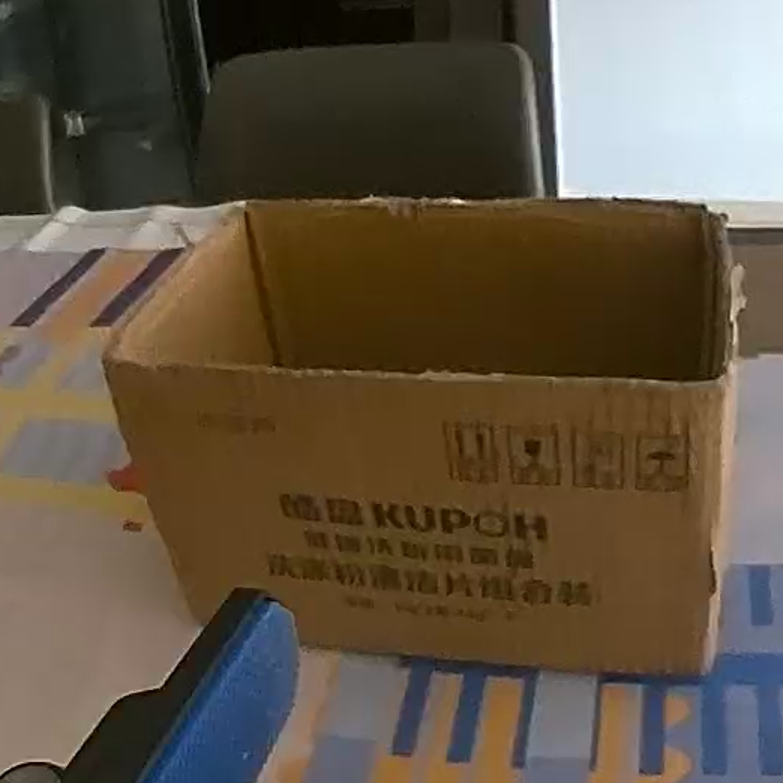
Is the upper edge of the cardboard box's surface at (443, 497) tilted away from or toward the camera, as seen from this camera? Toward
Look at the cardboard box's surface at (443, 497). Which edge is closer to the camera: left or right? Right
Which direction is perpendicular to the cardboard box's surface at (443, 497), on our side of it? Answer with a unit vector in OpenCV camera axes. [-0.28, 0.58, -0.77]
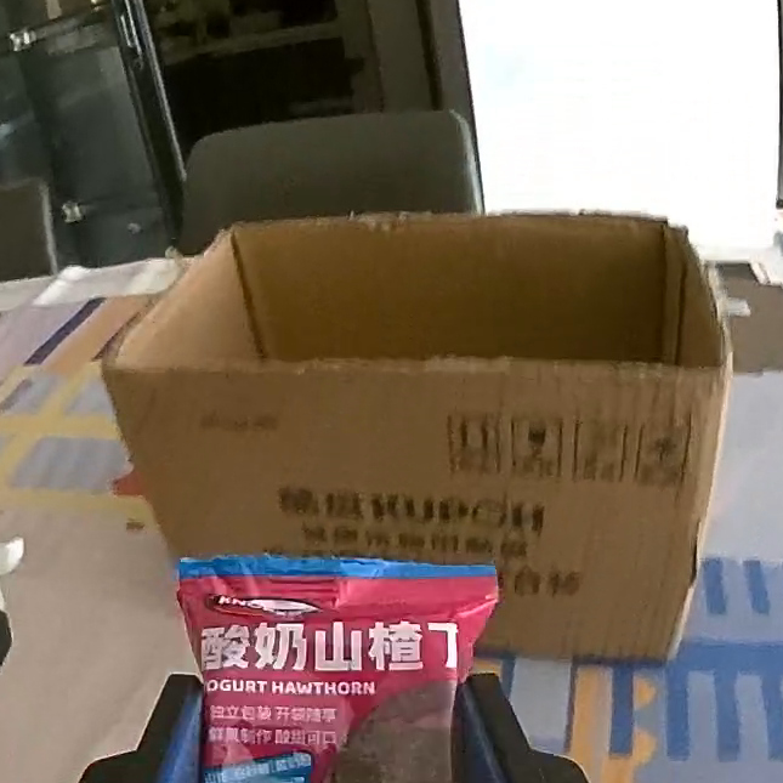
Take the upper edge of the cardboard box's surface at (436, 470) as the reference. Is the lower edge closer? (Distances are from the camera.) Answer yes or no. No
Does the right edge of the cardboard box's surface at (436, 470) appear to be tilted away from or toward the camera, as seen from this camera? Toward
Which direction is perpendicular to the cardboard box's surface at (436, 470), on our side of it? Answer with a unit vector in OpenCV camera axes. [-0.22, 0.55, -0.80]
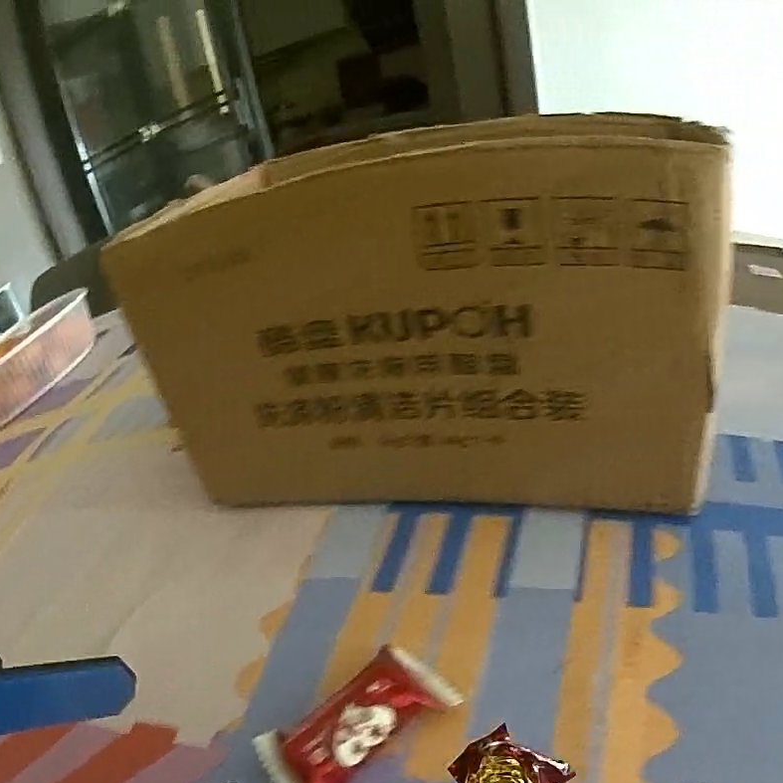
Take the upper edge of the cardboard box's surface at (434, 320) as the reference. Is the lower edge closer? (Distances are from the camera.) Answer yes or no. No
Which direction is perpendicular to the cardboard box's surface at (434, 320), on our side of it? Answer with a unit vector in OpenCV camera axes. [-0.31, 0.53, -0.79]
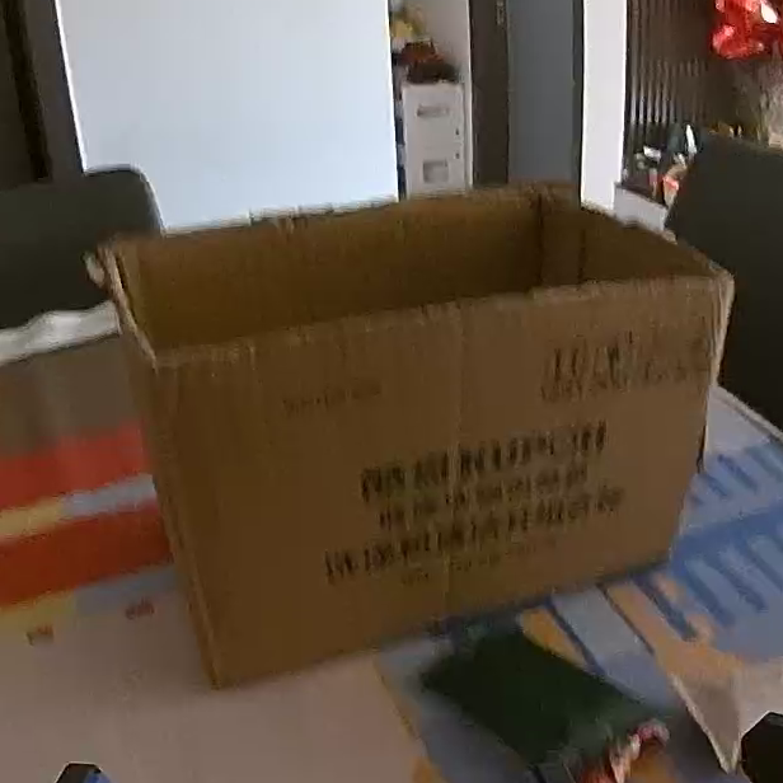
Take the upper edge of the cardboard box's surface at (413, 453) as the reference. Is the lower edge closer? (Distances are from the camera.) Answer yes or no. No
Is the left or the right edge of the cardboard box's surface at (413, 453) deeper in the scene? Right
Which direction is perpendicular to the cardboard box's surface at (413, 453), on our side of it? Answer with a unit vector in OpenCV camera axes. [0.36, 0.45, -0.82]
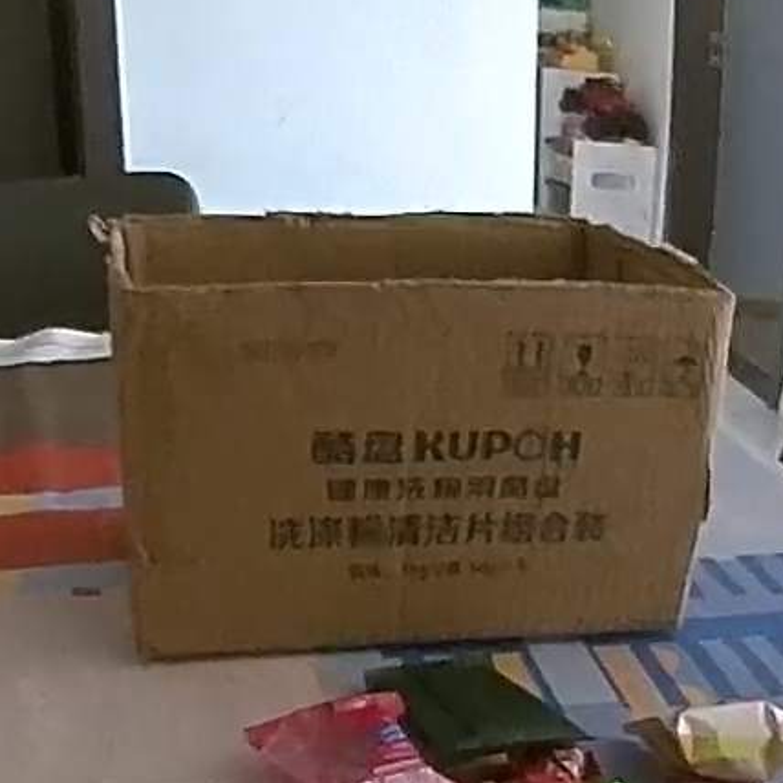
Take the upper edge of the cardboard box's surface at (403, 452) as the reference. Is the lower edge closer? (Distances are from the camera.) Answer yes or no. No
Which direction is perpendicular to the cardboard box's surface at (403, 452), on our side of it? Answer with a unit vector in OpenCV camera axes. [0.20, 0.34, -0.92]
